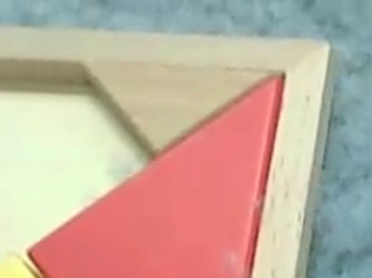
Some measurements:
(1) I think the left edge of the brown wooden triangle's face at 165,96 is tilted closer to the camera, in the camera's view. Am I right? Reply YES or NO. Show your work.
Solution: Normal (right, down, forward): x=-0.30, y=-0.58, z=-0.76
Result: NO
